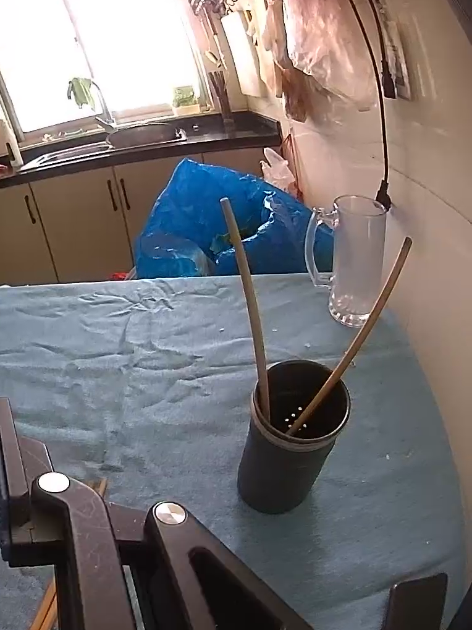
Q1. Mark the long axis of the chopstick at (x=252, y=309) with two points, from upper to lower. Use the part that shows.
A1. (x=223, y=197) and (x=266, y=424)

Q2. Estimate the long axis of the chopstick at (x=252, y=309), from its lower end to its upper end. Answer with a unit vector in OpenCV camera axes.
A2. [-0.20, -0.85, -0.49]

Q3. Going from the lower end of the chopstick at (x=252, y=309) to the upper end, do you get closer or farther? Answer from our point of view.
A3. Closer

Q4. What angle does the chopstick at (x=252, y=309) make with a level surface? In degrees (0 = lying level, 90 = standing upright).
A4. 76°

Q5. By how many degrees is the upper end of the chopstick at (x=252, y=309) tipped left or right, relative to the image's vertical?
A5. Left by 11°

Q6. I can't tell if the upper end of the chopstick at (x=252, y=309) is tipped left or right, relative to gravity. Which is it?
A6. Left

